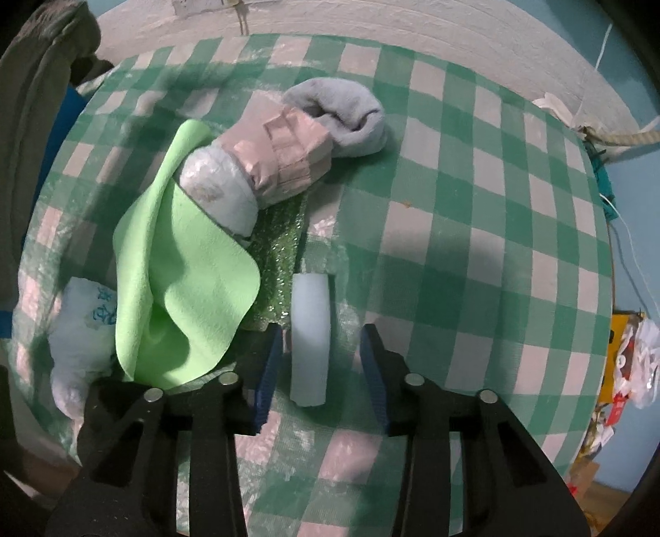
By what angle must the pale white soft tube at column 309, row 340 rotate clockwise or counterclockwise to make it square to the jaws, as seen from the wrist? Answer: Turn it 1° counterclockwise.
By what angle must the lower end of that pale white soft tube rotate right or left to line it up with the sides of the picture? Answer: Turn it 1° right.
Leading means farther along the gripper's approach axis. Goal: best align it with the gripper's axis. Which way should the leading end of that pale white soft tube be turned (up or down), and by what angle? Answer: Turn it 60° down.
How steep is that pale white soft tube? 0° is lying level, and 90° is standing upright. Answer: 6°.
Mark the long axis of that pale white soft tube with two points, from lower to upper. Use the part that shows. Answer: column 309, row 406 and column 311, row 273
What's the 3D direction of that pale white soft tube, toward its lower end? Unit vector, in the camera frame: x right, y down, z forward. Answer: (0.00, 0.97, -0.26)
